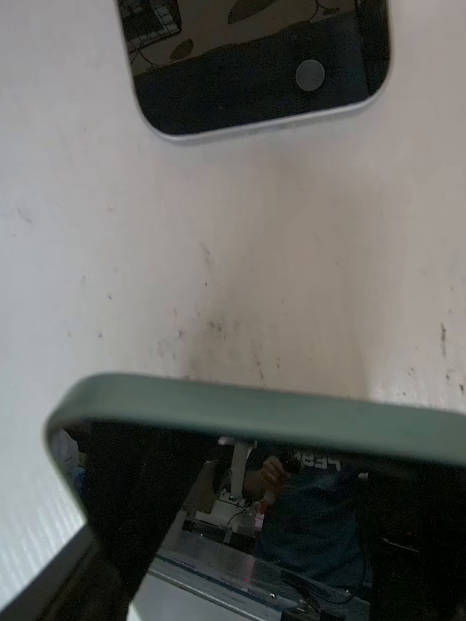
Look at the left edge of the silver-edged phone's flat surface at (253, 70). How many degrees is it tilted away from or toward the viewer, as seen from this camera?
4° away
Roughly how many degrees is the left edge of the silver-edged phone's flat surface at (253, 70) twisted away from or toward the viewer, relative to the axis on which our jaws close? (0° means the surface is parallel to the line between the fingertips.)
1° away
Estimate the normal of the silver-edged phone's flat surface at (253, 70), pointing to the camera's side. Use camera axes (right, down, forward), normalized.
x=-0.12, y=0.22, z=-0.97
